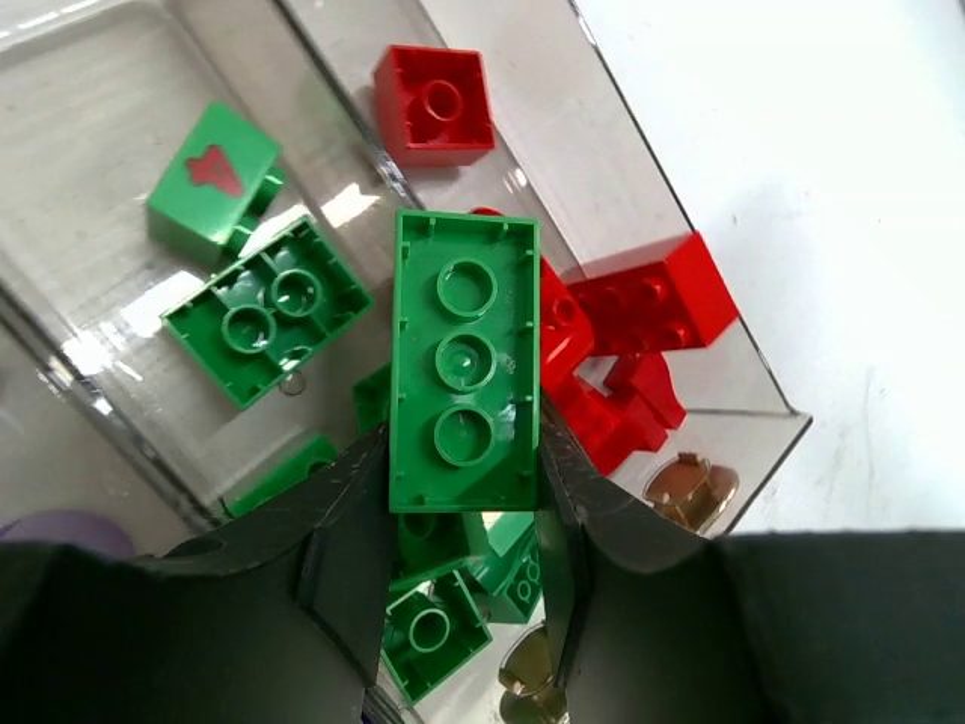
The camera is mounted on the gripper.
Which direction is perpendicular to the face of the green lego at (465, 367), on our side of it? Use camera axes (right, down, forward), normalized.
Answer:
(0.19, -0.16, -0.97)
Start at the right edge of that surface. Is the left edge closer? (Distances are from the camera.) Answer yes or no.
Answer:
Yes.
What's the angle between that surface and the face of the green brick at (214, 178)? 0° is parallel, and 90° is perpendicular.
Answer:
17 deg.
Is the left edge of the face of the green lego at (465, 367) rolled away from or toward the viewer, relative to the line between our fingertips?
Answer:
Toward.
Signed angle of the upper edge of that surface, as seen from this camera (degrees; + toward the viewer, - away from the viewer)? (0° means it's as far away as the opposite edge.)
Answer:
-9
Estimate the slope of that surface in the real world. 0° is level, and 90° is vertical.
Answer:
18 deg.
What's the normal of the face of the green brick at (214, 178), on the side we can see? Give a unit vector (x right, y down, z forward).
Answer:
(0.45, -0.05, -0.89)
